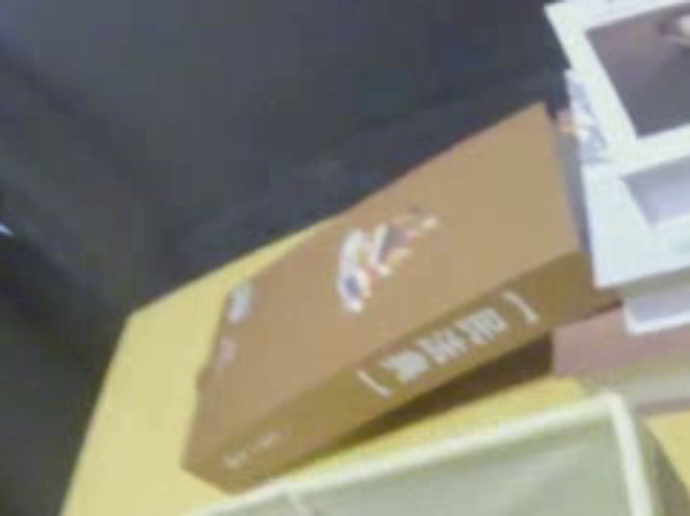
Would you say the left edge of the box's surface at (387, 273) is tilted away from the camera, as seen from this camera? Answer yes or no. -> Yes
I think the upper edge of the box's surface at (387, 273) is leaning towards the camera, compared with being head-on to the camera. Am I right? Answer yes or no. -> No
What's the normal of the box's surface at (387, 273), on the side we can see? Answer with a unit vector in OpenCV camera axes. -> x=-0.69, y=-0.61, z=-0.38
